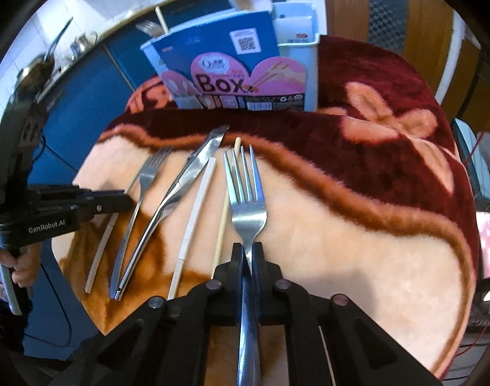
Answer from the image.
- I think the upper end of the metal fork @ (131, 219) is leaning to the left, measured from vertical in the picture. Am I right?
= No
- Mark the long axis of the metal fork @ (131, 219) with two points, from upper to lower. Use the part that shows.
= (164, 143) and (112, 298)
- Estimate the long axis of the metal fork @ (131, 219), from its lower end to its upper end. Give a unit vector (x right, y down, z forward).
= (0.24, -0.90, 0.36)
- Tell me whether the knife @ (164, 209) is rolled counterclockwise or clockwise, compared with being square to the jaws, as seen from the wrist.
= Clockwise
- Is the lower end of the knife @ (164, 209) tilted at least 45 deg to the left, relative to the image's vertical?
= No
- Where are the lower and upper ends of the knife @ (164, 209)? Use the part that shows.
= (114, 299) and (226, 124)
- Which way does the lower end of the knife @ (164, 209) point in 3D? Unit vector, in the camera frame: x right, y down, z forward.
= (-0.49, 0.81, -0.32)
